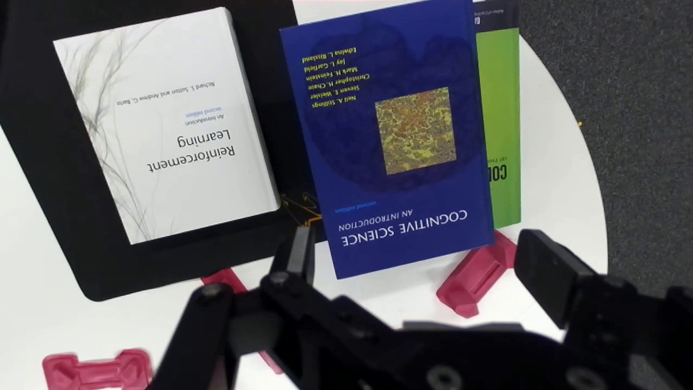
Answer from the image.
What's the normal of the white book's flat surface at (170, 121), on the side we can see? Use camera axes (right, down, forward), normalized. (0.14, 0.24, -0.96)
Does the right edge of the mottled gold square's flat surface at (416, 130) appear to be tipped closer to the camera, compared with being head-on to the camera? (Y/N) N
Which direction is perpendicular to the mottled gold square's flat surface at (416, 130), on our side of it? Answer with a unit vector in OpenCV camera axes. (0.12, 0.25, -0.96)
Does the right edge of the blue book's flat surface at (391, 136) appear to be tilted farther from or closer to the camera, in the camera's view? farther
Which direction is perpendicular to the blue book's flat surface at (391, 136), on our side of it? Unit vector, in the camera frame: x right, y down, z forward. (0.12, 0.25, -0.96)
